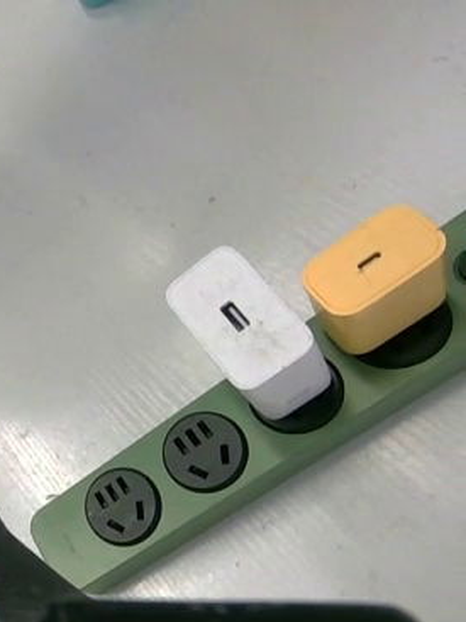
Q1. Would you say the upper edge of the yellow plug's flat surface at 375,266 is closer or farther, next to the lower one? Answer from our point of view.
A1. Farther.

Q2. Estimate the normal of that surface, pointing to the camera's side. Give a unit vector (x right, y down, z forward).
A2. [-0.26, -0.36, -0.90]

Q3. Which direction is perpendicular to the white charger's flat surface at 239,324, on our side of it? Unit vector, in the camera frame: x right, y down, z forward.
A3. [-0.23, -0.33, -0.92]

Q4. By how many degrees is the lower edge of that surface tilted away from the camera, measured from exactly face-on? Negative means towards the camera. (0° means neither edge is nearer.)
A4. -19

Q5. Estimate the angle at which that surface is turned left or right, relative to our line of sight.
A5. Left by 14 degrees.

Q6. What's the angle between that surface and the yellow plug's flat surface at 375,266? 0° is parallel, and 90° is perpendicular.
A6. 3 degrees.

